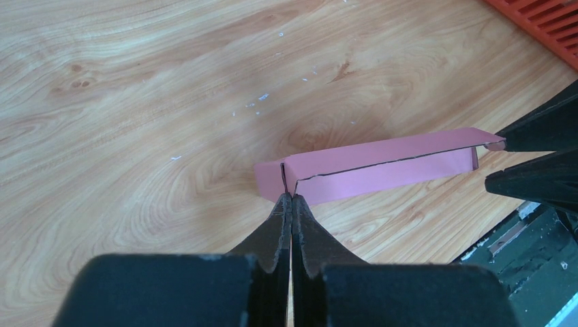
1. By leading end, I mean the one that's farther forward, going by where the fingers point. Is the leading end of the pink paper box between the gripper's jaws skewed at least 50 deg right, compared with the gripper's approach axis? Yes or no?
Yes
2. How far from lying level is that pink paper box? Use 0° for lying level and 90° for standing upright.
1 deg
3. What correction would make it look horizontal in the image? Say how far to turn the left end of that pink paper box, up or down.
Turn it up by 9 deg
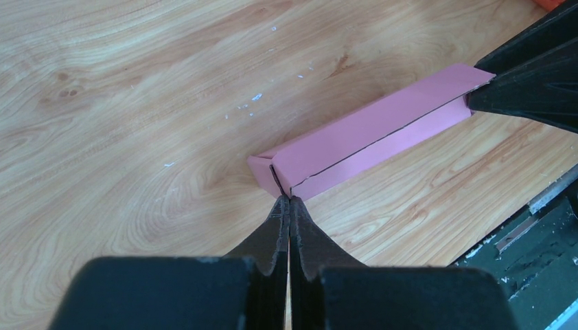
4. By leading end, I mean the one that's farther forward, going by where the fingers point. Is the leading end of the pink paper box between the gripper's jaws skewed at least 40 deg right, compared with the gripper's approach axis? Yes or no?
Yes
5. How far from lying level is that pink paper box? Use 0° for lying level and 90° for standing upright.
2 deg
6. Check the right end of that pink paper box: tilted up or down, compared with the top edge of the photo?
Up
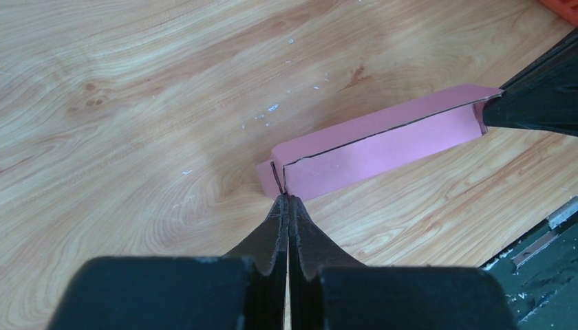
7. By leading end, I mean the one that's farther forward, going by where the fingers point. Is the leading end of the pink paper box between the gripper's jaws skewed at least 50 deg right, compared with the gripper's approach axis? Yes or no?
Yes
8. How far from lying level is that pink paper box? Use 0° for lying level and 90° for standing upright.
3 deg
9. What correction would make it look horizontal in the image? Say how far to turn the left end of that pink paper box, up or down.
Turn it up by 20 deg
